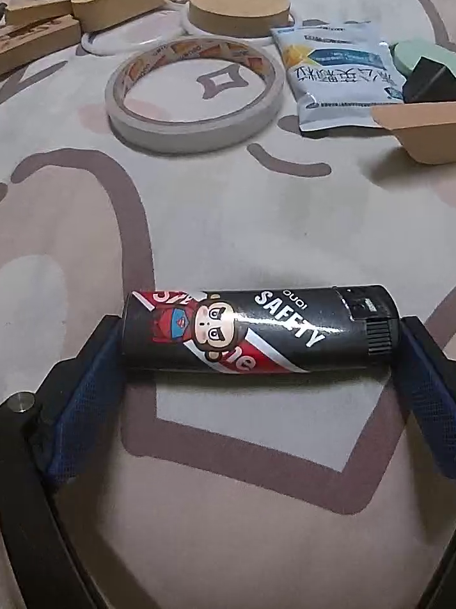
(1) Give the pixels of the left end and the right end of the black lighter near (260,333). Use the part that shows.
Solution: (120,333) and (400,324)
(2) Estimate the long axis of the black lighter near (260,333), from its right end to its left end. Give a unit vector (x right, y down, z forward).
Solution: [-1.00, 0.02, 0.06]
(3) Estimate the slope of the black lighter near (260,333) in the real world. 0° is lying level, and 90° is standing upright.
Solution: 0 deg
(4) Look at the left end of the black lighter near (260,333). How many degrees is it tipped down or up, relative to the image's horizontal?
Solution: 2 deg down
